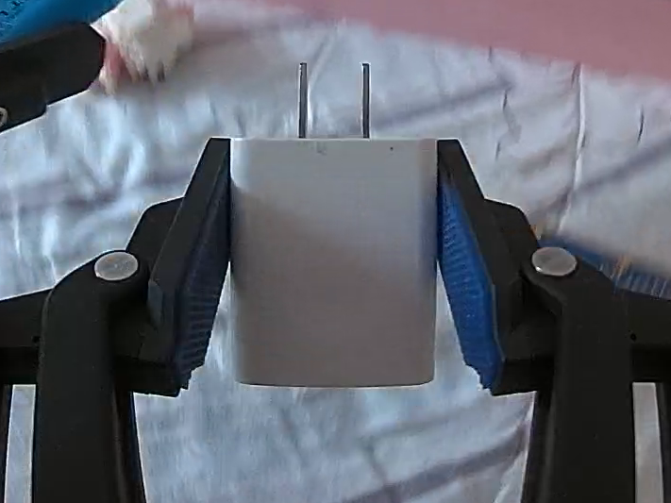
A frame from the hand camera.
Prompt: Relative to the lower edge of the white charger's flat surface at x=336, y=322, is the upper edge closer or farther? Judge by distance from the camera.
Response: closer

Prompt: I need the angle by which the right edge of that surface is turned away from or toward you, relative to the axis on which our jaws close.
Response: 5 deg toward

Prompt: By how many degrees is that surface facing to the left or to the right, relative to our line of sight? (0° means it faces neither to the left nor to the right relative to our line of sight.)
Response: 5 deg left

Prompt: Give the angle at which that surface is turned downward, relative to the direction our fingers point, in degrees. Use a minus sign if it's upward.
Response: -19

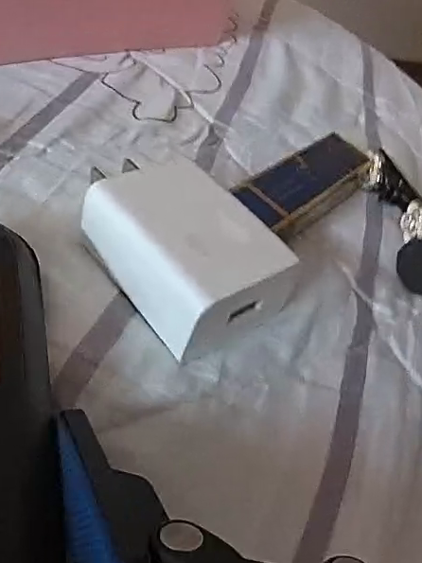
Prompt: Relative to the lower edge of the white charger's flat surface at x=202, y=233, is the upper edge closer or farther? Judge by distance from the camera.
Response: farther

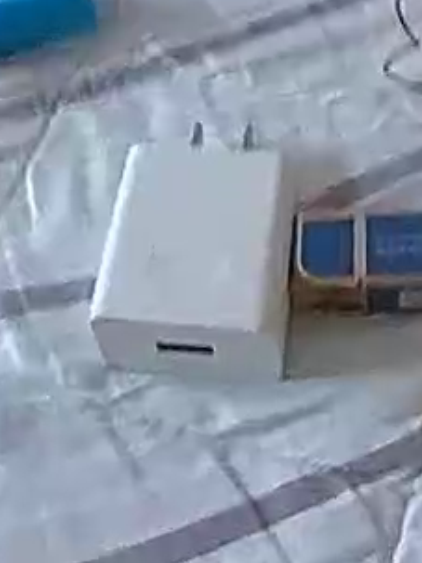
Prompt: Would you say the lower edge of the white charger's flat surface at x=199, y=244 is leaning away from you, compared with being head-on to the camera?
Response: no

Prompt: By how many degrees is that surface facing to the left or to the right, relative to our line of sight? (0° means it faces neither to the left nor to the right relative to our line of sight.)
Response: 9 deg left

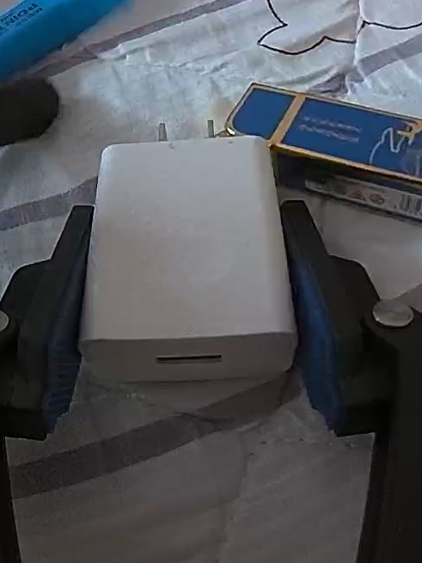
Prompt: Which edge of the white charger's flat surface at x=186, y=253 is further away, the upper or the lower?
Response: upper

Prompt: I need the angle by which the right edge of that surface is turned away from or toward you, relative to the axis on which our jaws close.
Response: 4 deg toward

